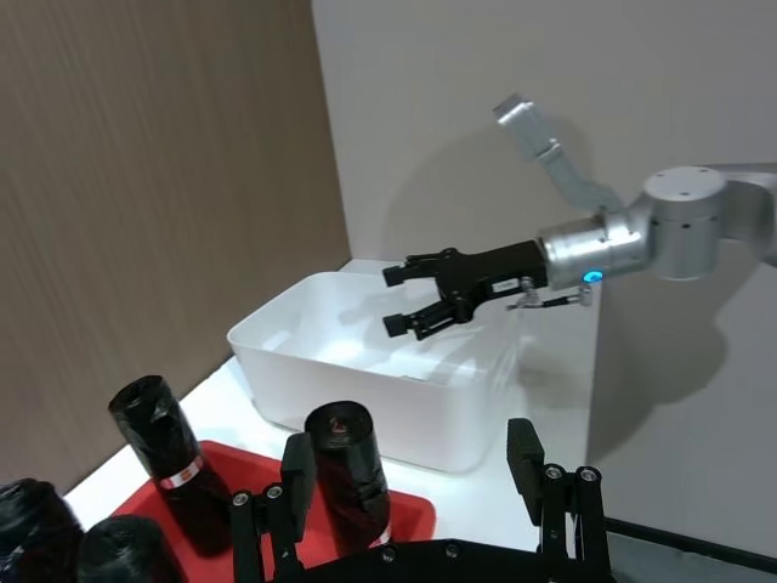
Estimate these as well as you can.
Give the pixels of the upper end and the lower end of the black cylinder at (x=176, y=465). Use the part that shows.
(x=130, y=383) and (x=225, y=549)
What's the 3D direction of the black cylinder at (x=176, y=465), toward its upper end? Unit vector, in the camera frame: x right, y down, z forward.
(-0.25, -0.88, -0.39)
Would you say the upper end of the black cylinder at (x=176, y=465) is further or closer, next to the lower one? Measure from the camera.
closer
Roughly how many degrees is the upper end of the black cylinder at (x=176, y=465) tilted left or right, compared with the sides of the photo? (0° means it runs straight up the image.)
left by 30°
